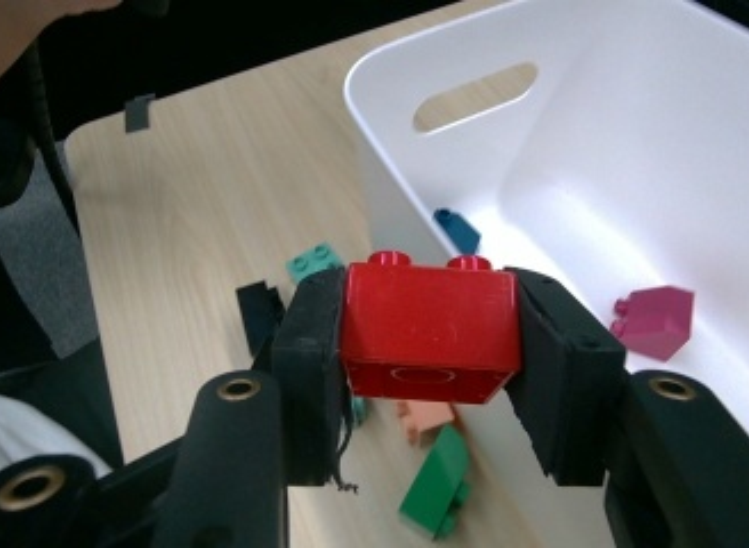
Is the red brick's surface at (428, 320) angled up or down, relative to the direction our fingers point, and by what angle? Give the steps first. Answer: Normal (right, down, forward): (0.03, -0.36, -0.93)
Fingers: (0.01, -0.29, 0.96)
Result: 38 degrees up
